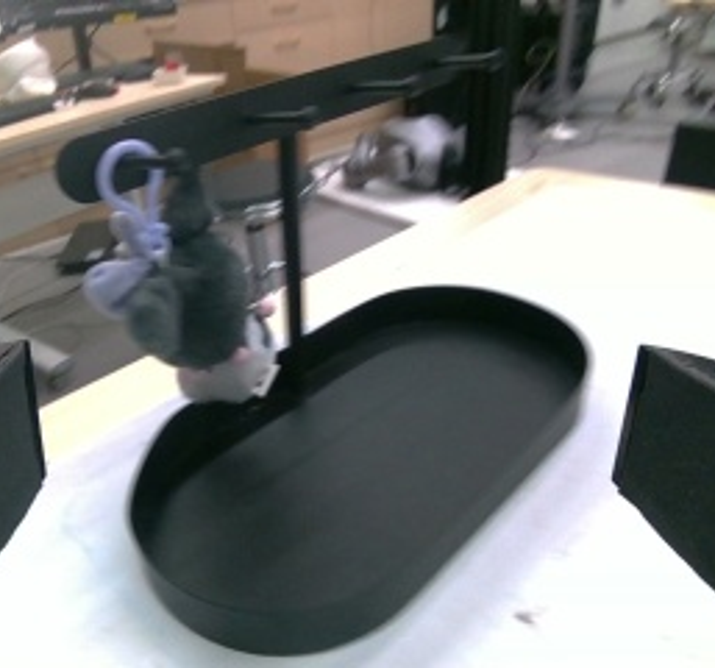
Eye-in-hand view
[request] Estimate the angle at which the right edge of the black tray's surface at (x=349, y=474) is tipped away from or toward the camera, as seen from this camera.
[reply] 1° toward the camera
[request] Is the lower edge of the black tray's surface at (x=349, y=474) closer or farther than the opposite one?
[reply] closer
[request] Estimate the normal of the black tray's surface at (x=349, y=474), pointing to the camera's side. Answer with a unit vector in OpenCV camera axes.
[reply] [-0.02, -0.85, -0.53]
